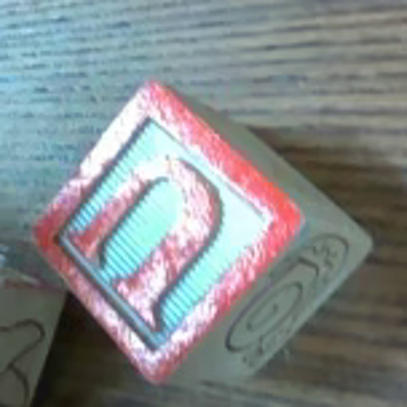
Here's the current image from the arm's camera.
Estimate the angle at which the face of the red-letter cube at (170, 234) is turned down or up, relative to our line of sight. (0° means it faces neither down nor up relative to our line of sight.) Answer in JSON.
{"direction": "up", "degrees": 6}
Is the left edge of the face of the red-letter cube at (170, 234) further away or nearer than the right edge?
further away
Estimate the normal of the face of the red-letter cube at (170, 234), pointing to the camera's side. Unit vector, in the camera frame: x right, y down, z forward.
(-0.42, -0.11, -0.90)
